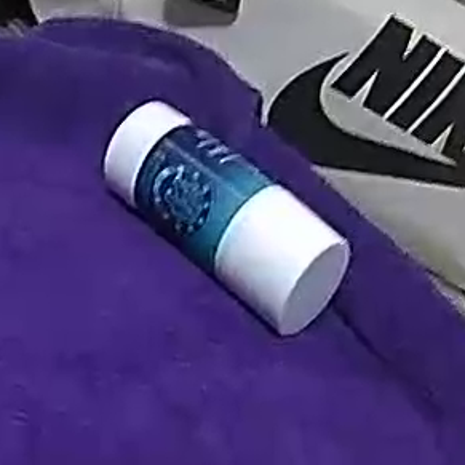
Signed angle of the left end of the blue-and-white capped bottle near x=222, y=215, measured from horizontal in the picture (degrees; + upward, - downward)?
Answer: 40
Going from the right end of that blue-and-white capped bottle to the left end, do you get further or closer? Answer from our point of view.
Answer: further
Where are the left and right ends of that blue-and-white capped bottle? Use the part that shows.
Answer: x=113, y=130 and x=326, y=308
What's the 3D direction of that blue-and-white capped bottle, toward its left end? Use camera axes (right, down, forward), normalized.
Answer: (-0.71, -0.56, 0.41)
